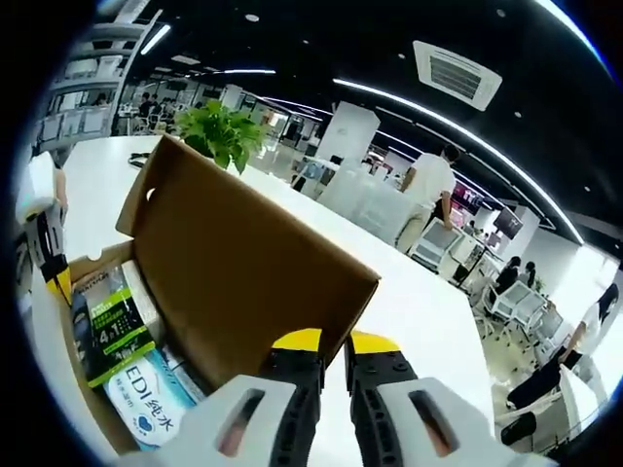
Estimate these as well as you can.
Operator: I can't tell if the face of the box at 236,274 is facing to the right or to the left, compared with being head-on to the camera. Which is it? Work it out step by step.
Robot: Normal (right, down, forward): (-0.34, -0.14, -0.93)
Result: to the left
